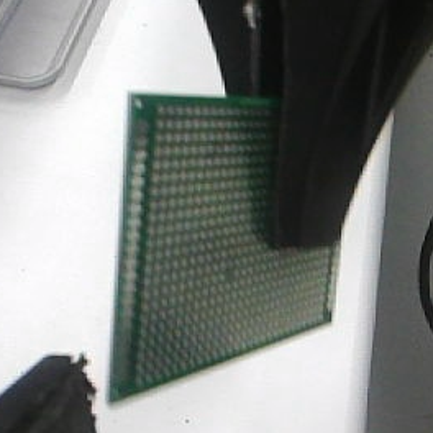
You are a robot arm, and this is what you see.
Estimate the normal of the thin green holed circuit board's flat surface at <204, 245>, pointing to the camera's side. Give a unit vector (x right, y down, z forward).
(0.74, 0.20, -0.64)
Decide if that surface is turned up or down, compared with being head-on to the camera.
down
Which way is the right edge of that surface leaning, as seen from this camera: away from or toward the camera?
away
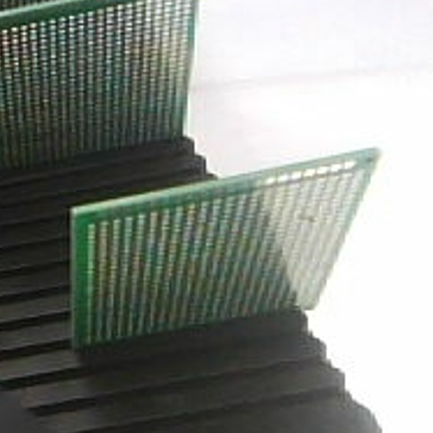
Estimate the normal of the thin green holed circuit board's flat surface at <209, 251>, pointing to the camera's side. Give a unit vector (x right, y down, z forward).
(0.28, 0.85, -0.45)
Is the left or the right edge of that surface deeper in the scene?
right
